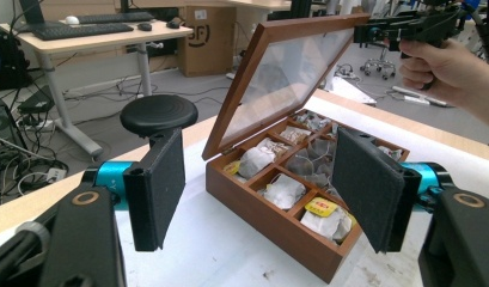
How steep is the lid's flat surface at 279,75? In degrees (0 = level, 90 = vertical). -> 69°
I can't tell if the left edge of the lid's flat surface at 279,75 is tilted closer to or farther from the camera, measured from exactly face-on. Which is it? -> Closer
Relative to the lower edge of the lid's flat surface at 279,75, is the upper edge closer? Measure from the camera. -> Yes
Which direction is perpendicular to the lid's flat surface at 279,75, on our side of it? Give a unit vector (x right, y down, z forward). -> [0.67, 0.68, -0.29]
